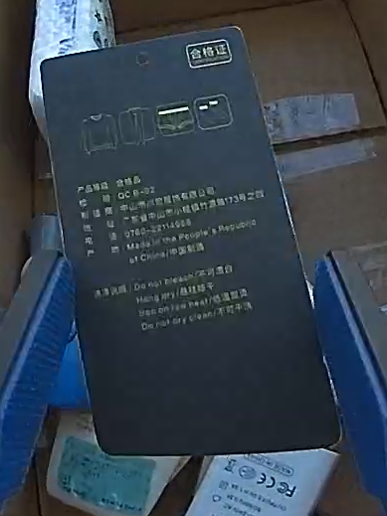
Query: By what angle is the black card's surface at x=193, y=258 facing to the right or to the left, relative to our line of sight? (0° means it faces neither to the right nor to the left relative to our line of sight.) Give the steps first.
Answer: Normal (right, down, forward): [-0.03, -0.19, -0.98]
Result: 2 deg to the left.
